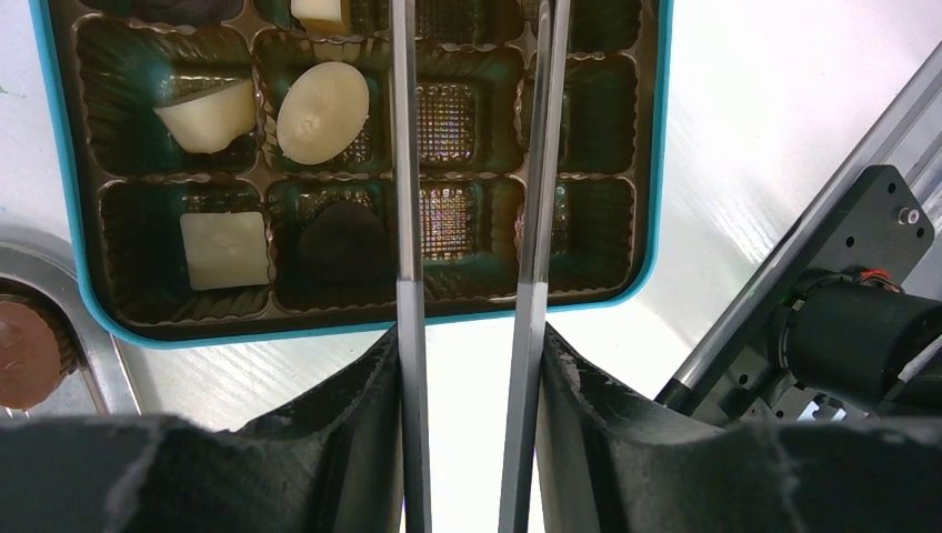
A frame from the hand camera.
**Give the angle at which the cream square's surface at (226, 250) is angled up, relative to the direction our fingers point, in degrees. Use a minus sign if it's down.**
42

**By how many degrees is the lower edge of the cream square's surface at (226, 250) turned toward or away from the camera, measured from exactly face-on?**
7° away from the camera

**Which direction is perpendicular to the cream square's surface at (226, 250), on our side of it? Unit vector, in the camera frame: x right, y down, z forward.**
(0.27, 0.14, -0.95)

